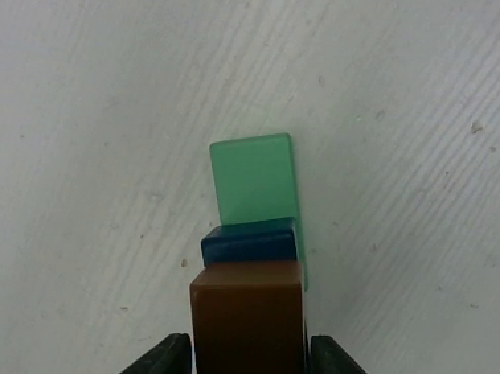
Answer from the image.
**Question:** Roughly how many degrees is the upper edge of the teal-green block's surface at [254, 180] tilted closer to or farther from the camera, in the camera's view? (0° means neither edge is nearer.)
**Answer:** farther by 1 degree

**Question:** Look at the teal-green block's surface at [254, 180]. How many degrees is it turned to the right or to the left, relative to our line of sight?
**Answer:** left by 8 degrees

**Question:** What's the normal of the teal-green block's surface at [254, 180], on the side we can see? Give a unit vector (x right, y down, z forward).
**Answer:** (-0.15, -0.01, -0.99)

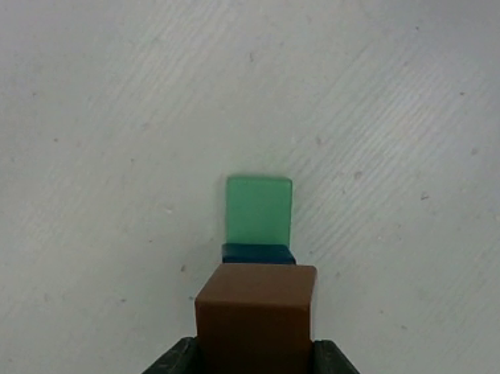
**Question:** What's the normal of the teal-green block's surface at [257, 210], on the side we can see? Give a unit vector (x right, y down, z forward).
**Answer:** (0.01, -0.02, -1.00)

